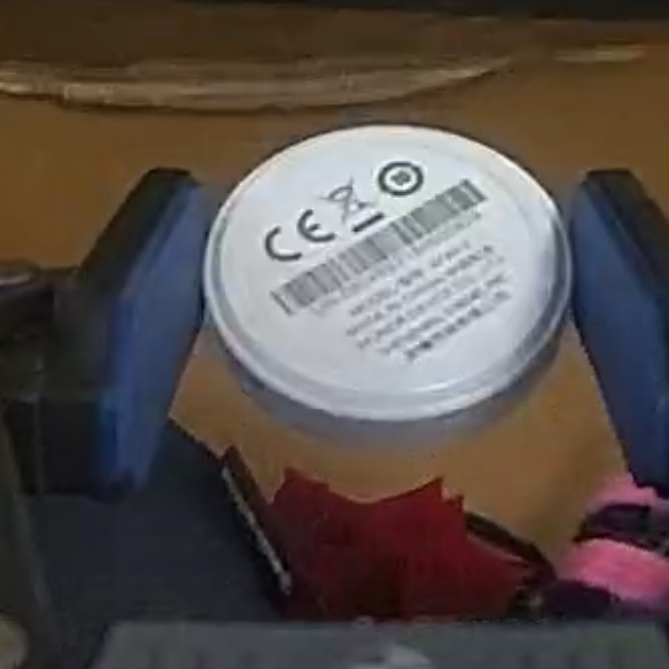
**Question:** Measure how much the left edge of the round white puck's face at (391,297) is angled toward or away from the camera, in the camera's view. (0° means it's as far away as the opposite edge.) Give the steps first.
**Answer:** Normal (right, down, forward): x=-0.05, y=-0.48, z=-0.88
Result: 1 degree away from the camera

